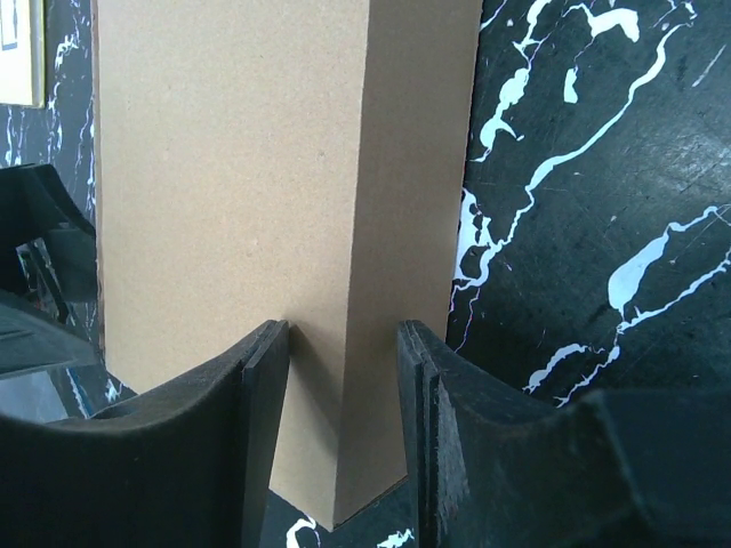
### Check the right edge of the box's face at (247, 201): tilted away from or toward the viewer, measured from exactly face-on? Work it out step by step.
Normal (right, down, forward): x=-0.62, y=0.08, z=-0.78
Result: toward

